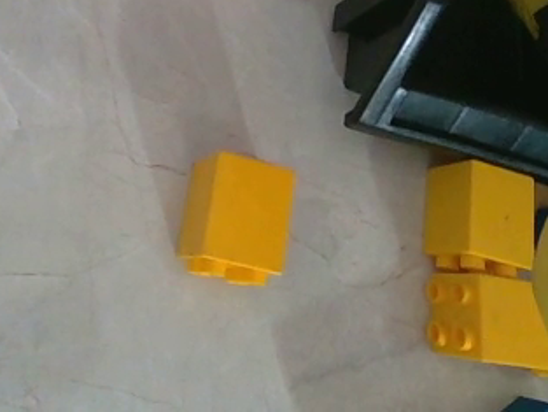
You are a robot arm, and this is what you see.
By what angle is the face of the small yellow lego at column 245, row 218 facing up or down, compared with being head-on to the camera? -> 5° up
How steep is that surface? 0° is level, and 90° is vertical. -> 1°
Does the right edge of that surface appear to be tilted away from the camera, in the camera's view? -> yes
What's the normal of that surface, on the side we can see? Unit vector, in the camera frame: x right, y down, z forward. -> (0.39, -0.09, -0.91)
